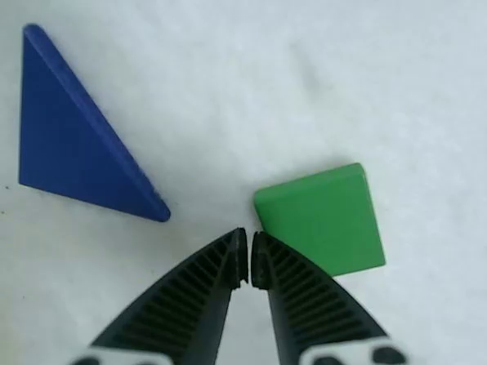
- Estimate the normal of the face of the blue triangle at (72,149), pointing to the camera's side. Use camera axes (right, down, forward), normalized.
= (-0.15, 0.35, -0.92)
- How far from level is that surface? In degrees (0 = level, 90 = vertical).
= 1°.
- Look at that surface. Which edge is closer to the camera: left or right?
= Right.
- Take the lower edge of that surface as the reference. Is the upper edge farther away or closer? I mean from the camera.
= Closer.
